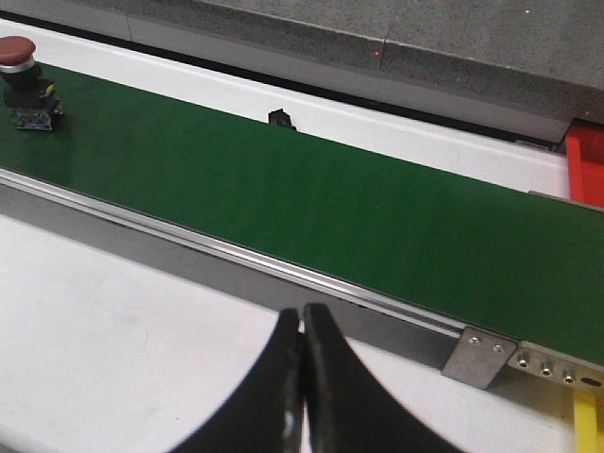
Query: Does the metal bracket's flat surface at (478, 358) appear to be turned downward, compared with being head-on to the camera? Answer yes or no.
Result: yes
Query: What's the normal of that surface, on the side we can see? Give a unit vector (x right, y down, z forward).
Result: x=-0.34, y=0.68, z=-0.65
